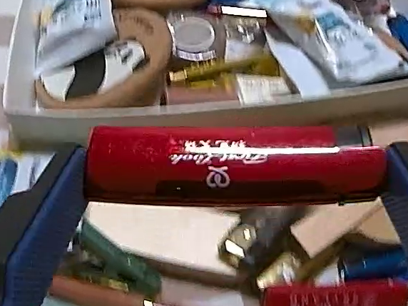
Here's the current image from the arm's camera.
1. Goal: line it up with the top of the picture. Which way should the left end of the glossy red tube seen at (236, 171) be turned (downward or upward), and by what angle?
turn it 2 degrees downward
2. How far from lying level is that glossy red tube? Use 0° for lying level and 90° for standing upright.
6 degrees
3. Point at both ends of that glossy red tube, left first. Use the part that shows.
(85, 160) and (387, 170)
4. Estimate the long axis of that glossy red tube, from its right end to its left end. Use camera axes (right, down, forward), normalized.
x=-1.00, y=-0.04, z=0.06
